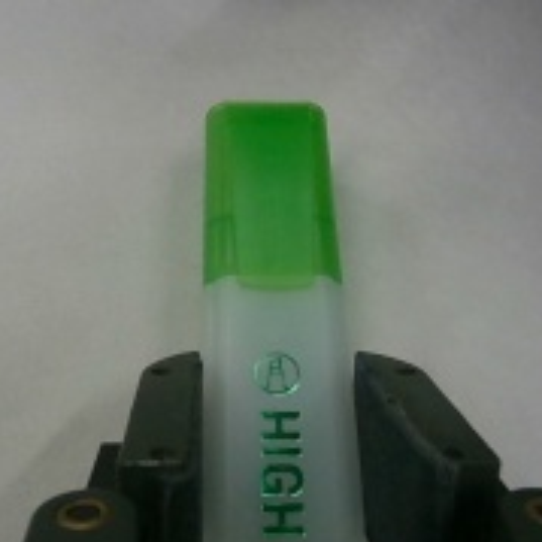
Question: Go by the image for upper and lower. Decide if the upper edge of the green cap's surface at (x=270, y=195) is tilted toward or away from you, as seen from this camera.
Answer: away from me

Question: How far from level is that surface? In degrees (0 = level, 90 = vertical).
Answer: 4 deg

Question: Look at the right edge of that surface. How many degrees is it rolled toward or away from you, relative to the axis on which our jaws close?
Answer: toward me by 2 deg

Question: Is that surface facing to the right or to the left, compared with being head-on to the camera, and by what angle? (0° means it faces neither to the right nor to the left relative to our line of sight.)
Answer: to the right by 1 deg

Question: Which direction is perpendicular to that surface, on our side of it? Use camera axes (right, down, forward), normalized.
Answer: (0.02, -0.50, -0.86)

